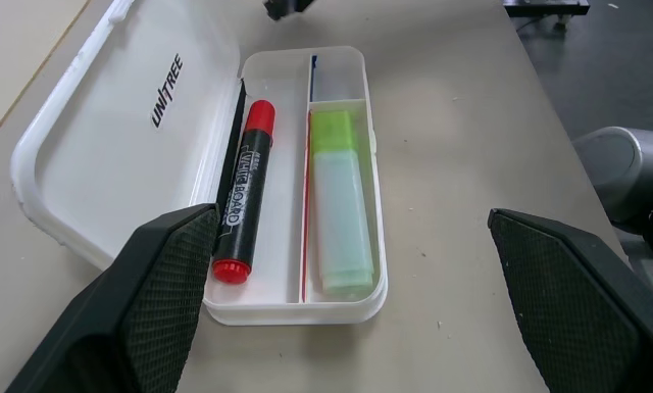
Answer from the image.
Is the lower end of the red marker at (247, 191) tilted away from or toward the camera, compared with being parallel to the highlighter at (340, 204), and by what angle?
toward the camera by 1°

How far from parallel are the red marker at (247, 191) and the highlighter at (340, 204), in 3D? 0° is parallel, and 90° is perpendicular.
6°

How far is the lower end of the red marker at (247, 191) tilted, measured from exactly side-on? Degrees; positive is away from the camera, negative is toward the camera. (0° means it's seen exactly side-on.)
-38

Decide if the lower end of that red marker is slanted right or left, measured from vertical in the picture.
left

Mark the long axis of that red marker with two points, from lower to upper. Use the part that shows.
(230, 284) and (263, 99)

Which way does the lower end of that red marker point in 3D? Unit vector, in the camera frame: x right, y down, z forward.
x=-0.03, y=0.81, z=-0.59

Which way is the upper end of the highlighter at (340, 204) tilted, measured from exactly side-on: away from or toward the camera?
away from the camera

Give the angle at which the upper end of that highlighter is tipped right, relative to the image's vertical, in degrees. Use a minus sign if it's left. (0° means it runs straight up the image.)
-6

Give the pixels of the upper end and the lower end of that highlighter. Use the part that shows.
(330, 109) and (350, 300)

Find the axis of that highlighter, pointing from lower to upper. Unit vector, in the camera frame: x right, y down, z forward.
x=-0.07, y=-0.83, z=0.56

